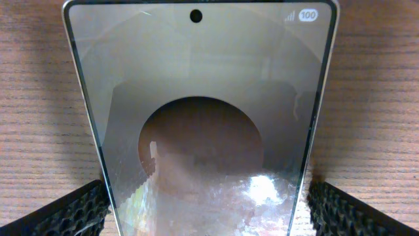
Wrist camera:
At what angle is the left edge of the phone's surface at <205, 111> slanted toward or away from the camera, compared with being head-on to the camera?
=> away by 3°
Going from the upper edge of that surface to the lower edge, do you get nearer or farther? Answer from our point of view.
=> farther
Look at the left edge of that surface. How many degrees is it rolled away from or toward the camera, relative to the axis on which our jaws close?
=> away by 1°
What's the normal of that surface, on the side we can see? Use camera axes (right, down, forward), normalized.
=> x=-0.02, y=0.43, z=-0.90
